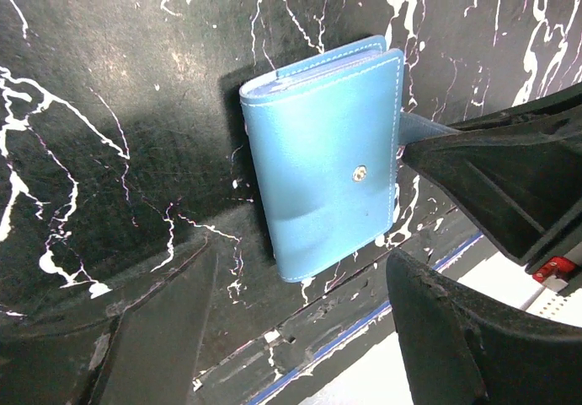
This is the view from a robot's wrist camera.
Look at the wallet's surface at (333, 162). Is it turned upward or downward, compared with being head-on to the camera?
down

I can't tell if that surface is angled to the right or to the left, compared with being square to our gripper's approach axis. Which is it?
right

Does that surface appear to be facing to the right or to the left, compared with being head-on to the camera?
right

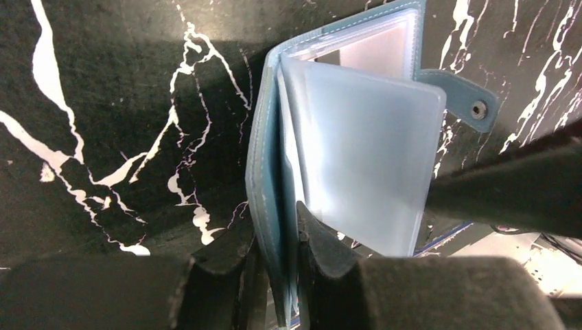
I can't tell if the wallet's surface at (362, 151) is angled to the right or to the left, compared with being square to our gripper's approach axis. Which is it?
left

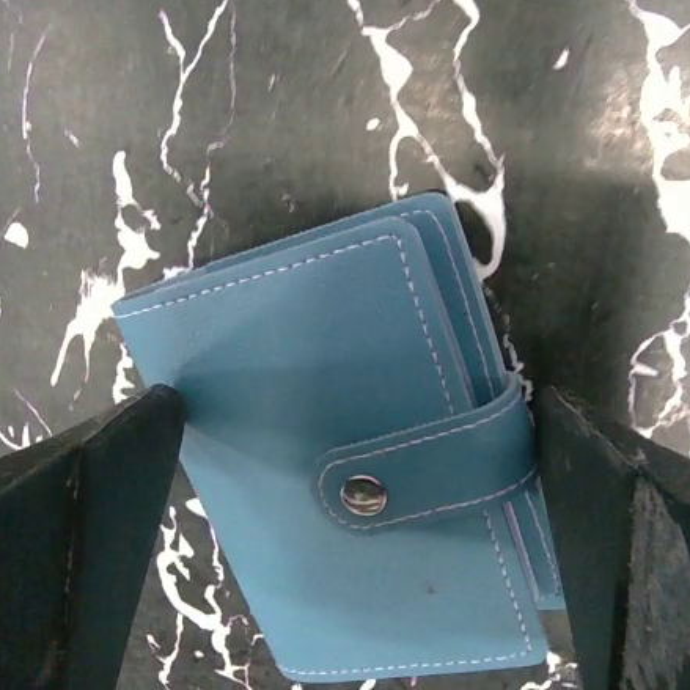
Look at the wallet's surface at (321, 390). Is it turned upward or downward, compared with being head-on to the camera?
down

